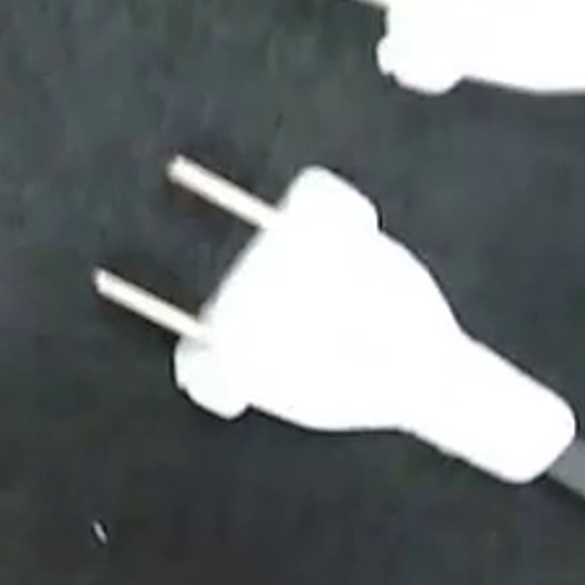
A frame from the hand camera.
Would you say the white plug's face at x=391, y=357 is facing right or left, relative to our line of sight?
right
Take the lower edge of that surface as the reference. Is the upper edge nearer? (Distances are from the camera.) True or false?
true
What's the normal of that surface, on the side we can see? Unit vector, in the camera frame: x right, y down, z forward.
(0.38, 0.38, -0.85)
